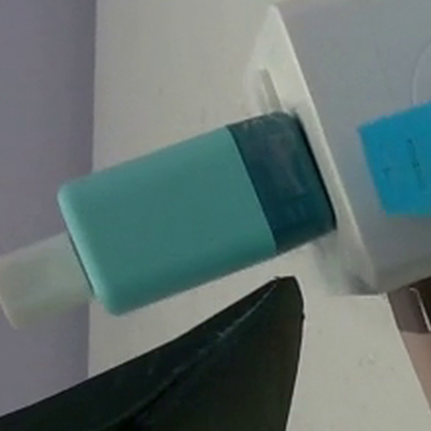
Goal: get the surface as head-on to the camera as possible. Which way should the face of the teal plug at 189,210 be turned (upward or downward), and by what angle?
turn it downward by 7 deg
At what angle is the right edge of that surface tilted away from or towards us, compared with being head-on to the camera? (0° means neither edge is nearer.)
towards us by 10 deg
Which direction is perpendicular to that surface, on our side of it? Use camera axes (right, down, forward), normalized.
x=-0.14, y=-0.11, z=-0.98
